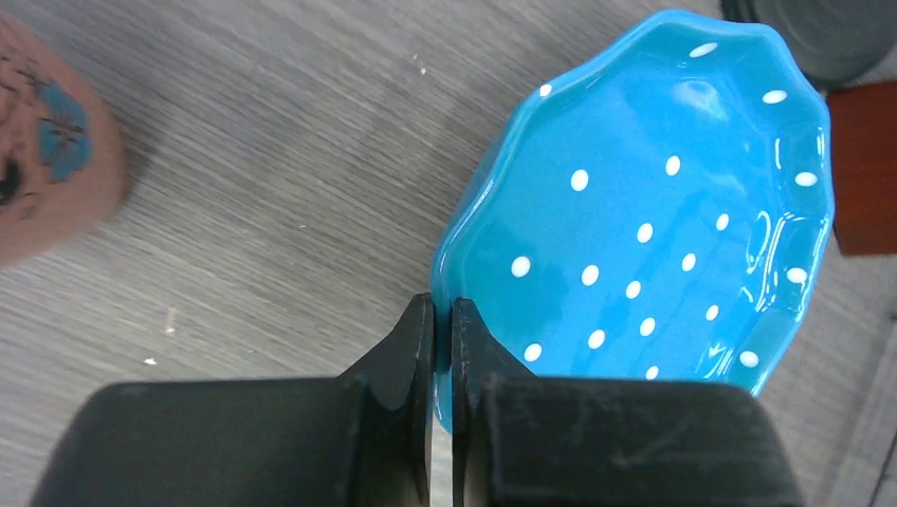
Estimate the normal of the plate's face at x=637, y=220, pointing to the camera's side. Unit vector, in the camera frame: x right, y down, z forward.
x=0.38, y=0.30, z=-0.88
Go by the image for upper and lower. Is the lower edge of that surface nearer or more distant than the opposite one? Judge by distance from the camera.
more distant
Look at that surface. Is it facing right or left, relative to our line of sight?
right
